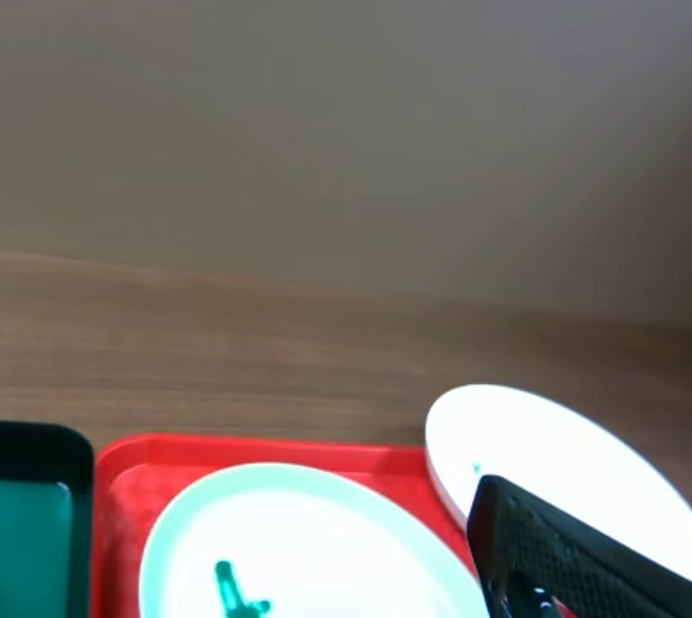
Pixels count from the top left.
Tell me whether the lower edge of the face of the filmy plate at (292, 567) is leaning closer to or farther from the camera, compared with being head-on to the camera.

Closer to the camera.

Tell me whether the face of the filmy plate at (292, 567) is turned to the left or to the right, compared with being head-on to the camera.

To the right.

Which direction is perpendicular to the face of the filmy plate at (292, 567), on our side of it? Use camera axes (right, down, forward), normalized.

(0.33, -0.85, -0.40)

